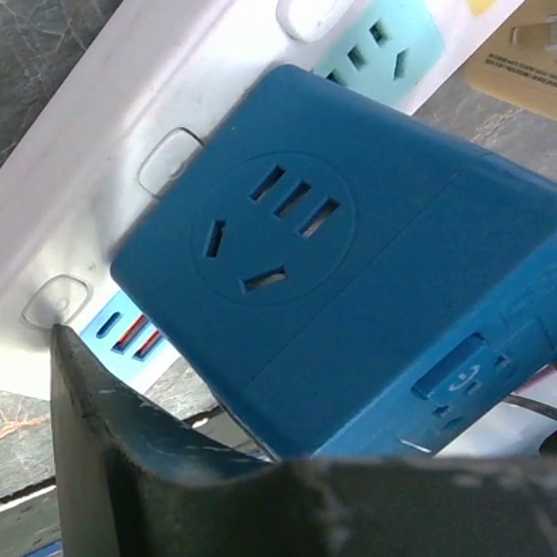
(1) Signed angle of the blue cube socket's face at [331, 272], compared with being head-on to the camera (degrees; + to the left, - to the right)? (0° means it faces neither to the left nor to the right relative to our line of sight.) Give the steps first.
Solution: Normal (right, down, forward): [-0.37, -0.24, -0.90]
Result: 18
